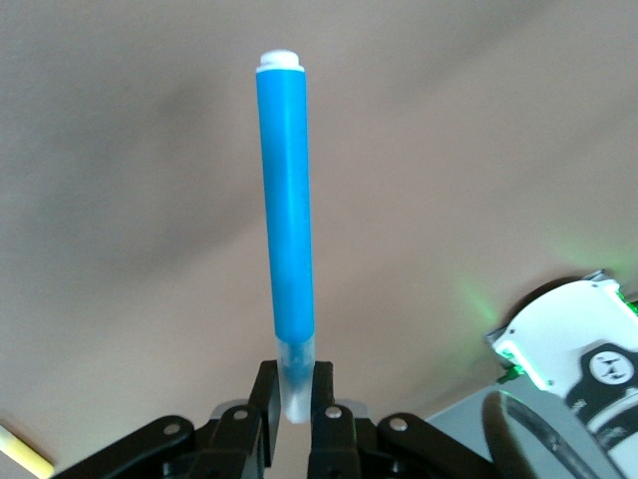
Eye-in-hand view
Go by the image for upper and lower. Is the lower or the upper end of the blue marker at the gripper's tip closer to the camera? upper
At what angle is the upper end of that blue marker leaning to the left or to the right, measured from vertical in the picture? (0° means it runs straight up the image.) left by 3°
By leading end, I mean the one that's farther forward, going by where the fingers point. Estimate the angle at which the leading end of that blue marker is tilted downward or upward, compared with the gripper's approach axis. down by 74°
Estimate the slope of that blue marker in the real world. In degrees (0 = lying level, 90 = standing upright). 19°
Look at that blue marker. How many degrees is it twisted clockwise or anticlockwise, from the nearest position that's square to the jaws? anticlockwise by 1°
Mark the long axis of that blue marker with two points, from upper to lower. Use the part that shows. 279,50 and 301,423
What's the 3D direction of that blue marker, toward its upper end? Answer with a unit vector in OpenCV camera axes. (-0.03, -0.93, -0.38)
